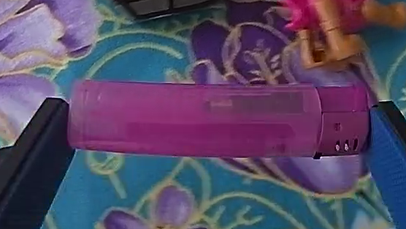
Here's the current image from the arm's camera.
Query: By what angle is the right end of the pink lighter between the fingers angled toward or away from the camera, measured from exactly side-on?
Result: 7 deg away from the camera
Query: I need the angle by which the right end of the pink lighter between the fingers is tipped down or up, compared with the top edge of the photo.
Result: 1 deg up
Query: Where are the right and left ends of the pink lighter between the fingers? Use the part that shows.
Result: (373, 116) and (67, 119)
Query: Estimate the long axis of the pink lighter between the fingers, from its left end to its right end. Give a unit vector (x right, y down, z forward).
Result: [1.00, 0.00, 0.07]
